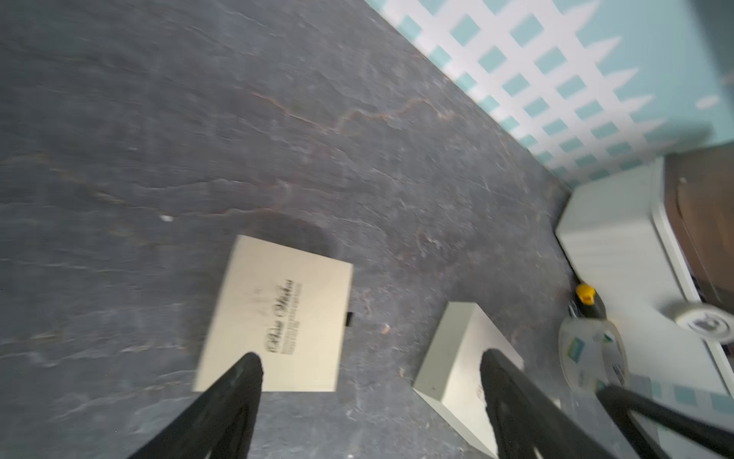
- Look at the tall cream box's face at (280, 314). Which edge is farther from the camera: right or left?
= right
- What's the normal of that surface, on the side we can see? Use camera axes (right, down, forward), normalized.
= (0.52, -0.21, -0.83)
